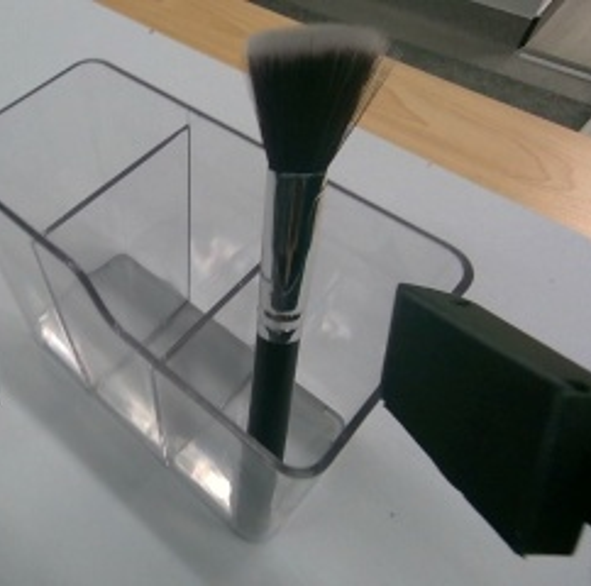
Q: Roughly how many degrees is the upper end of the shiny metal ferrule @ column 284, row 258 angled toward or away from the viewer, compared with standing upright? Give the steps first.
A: Ends: upper column 293, row 173; lower column 276, row 341
Axis, lower to upper (right, down, forward): (0.09, -0.84, -0.53)
Up: (0.16, -0.55, -0.82)
Result: 23° away
